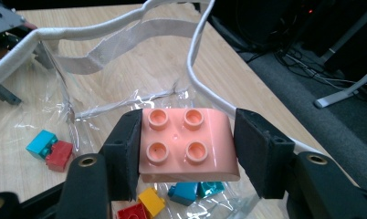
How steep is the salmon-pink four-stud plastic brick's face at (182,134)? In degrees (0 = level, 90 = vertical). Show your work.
Normal (right, down, forward): [0.05, -0.58, -0.81]
Up: [0.24, -0.57, -0.79]
Result: 11 degrees
